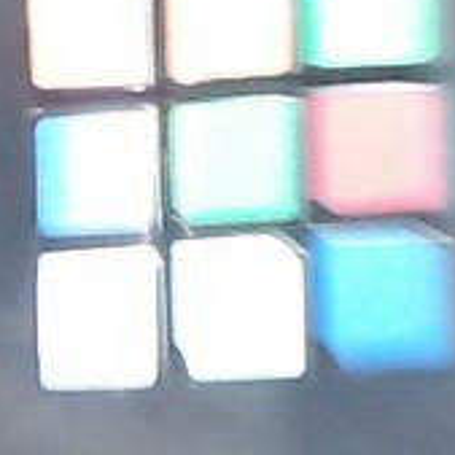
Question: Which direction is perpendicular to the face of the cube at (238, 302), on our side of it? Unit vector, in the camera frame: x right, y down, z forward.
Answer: (-0.13, 0.30, -0.95)

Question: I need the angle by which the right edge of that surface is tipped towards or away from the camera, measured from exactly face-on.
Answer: 7° towards the camera

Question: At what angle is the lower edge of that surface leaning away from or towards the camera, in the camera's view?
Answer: 20° away from the camera

